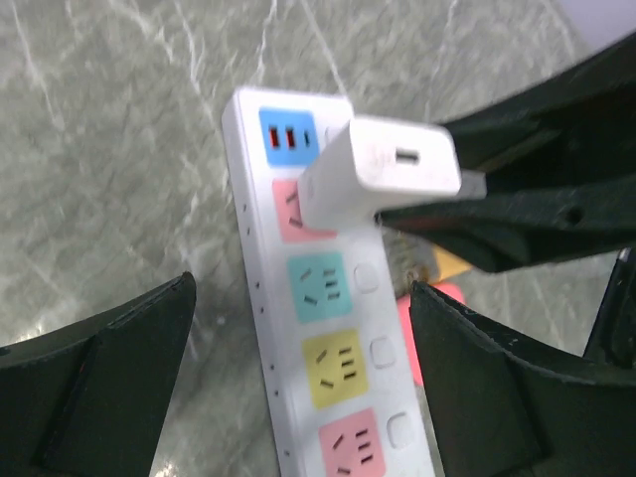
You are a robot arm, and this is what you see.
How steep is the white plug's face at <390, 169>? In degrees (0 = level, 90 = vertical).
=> 5 degrees
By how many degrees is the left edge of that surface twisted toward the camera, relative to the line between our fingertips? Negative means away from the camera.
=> 23
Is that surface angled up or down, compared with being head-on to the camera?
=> up
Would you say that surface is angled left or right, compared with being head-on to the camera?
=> right
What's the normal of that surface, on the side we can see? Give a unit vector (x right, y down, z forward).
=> [0.40, -0.27, -0.88]
